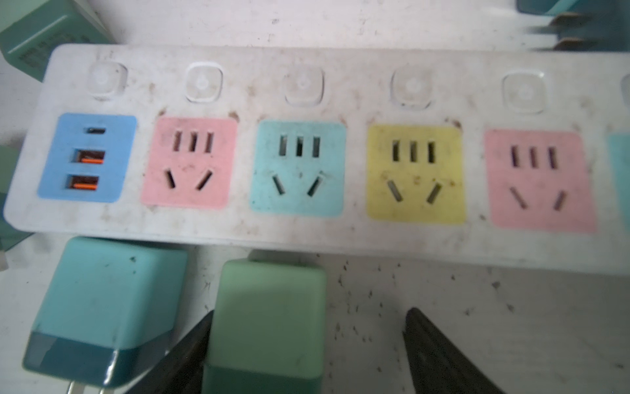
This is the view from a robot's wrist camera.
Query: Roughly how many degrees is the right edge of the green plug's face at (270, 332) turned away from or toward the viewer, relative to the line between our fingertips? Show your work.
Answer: Normal (right, down, forward): x=-0.05, y=-0.23, z=-0.97
Line between the fingertips: x=1.00, y=0.00, z=0.01
Result: Toward by 3 degrees
